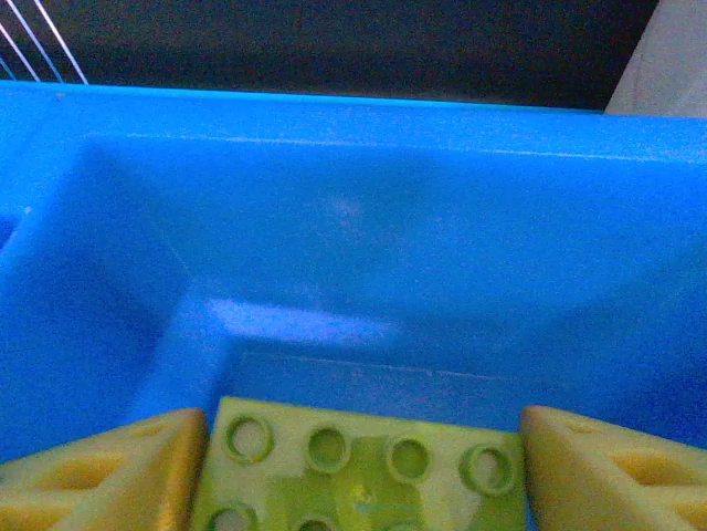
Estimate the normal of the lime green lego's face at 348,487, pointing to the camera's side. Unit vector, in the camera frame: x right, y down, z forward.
[0.01, -0.37, -0.93]
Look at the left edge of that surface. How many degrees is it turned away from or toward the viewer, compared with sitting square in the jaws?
2 degrees toward
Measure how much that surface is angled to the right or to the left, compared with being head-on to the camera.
0 degrees
